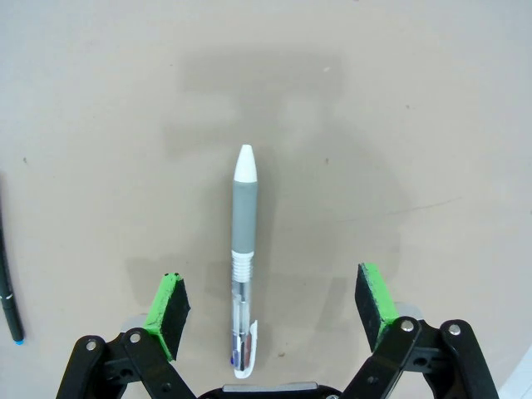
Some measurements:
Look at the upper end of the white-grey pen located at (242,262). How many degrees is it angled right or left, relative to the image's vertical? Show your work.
Ends: upper (246,144); lower (241,379)
Result: 1 degree right
